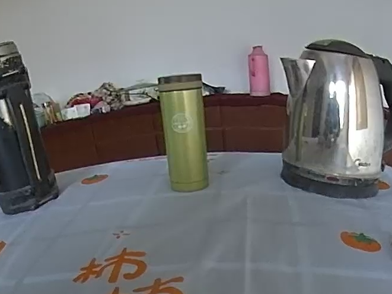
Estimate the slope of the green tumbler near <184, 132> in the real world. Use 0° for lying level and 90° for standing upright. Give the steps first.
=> Ends: upper <180, 74>; lower <188, 191>
Axis, lower to upper (right, down, forward): [-0.06, -0.98, -0.21]
Up: [-0.09, -0.97, -0.23]
Result: 88°
